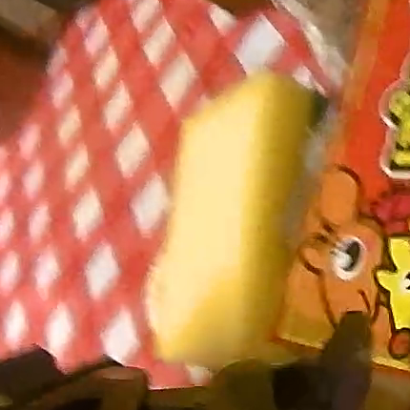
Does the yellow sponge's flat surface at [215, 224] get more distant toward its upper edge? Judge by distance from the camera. Yes.
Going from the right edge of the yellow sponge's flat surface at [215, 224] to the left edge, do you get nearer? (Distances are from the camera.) No.
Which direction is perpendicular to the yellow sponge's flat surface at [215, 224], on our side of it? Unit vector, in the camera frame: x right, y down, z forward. (-0.82, -0.29, -0.49)
